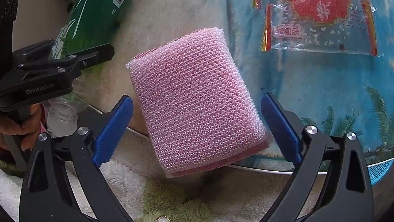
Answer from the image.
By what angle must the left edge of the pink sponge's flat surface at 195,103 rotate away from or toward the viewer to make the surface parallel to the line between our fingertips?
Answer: Turn it 11 degrees toward the viewer.
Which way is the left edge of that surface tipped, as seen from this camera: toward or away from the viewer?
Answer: Away from the viewer.
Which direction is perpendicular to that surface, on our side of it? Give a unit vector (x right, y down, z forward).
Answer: x=-0.18, y=0.01, z=-0.98
